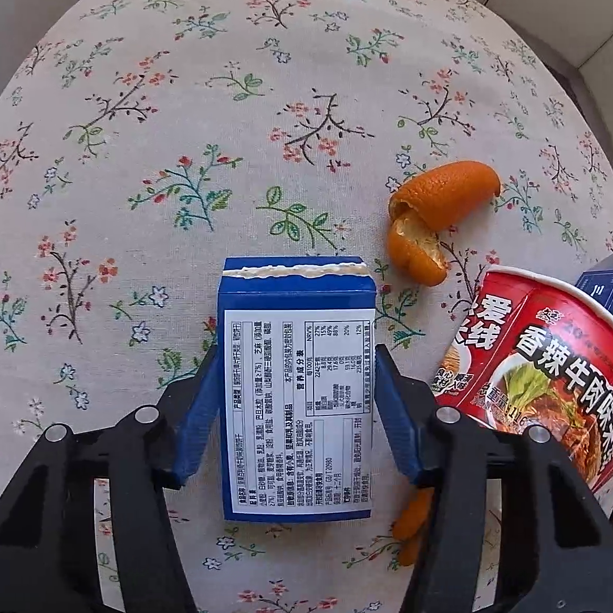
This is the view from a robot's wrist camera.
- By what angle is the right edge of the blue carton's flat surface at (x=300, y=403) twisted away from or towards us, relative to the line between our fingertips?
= 2° away
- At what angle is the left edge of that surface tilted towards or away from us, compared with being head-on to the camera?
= 3° towards
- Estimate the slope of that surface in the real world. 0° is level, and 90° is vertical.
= 5°
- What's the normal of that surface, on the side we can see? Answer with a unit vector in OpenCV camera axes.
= [0.07, -0.12, -0.99]
